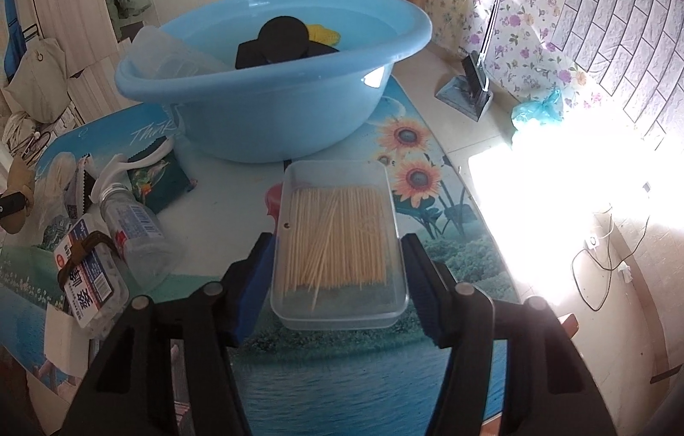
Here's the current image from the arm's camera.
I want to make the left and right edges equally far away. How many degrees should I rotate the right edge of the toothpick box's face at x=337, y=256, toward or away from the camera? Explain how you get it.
Normal (right, down, forward): (0.01, -0.54, -0.84)
Result: 0 deg
